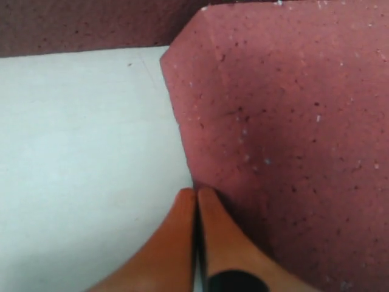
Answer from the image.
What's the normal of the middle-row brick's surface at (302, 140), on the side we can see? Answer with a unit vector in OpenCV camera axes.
x=0.41, y=-0.13, z=-0.90
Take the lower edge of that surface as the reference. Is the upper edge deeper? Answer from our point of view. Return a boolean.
True
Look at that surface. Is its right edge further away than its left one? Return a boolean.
True
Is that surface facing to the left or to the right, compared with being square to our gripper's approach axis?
Right.
